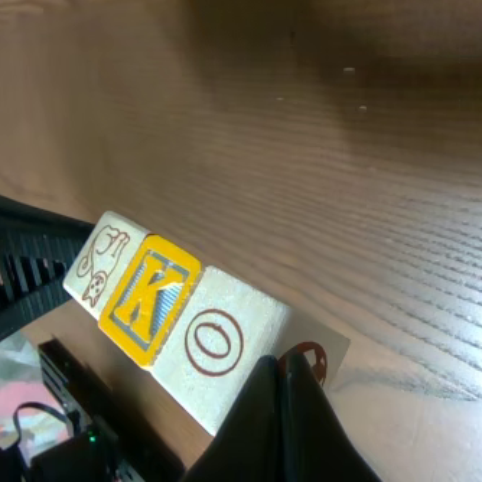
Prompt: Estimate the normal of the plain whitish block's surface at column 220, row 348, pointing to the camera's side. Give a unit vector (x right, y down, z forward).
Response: (-0.56, -0.35, -0.75)

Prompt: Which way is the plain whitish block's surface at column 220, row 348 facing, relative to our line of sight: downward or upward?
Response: Up.

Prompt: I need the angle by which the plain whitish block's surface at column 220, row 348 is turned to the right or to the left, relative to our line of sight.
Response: 37° left.

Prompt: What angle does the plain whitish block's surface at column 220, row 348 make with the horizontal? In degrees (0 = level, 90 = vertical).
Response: 36°.

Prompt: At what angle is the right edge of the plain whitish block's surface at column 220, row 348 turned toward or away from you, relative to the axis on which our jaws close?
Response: 31° toward.

